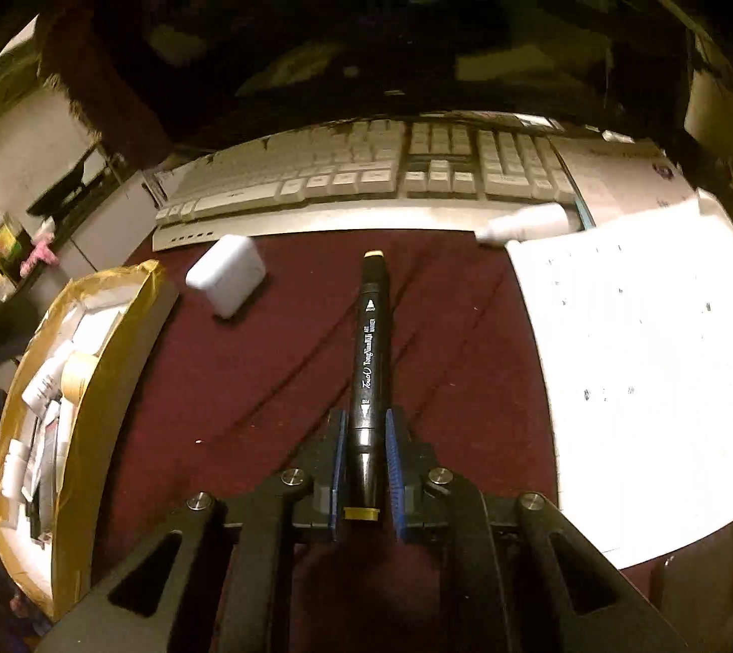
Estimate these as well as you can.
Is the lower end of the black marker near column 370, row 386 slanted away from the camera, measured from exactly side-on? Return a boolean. False
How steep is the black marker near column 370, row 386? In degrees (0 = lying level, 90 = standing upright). 3 degrees
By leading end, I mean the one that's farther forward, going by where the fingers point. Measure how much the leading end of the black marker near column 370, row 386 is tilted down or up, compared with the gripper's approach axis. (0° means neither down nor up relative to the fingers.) 39 degrees up
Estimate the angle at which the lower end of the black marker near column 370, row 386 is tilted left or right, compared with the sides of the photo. 3 degrees left
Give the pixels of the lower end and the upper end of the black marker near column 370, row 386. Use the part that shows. column 363, row 520 and column 375, row 250
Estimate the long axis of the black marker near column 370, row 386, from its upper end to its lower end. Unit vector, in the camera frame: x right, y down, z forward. [-0.04, 0.78, -0.63]
